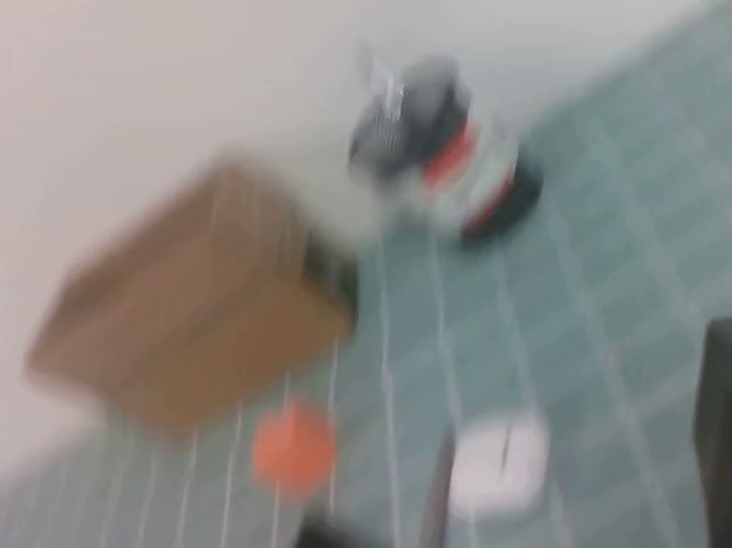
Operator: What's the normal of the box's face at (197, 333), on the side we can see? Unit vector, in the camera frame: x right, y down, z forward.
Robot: [-0.04, 0.60, -0.80]
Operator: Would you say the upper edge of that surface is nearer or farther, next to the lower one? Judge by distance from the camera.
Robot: Nearer.
